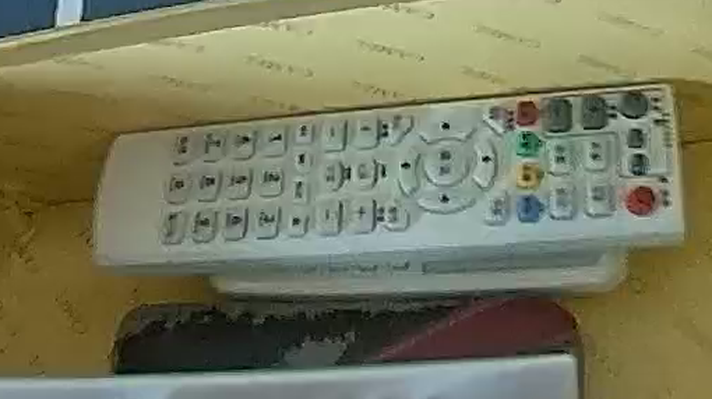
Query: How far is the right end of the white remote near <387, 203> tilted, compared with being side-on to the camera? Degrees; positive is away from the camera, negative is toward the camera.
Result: -14
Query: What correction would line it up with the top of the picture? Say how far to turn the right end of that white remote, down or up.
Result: Turn it down by 4 degrees
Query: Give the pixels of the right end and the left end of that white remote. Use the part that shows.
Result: <683, 182> and <92, 222>
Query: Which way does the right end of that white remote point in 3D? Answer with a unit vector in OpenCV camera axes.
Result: [0.97, -0.07, -0.25]
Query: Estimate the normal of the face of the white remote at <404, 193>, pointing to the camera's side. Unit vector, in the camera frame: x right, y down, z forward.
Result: [-0.27, -0.37, -0.89]
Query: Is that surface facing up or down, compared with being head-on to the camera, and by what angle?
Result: Up by 22 degrees
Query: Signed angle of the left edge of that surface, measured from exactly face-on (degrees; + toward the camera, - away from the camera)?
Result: -14
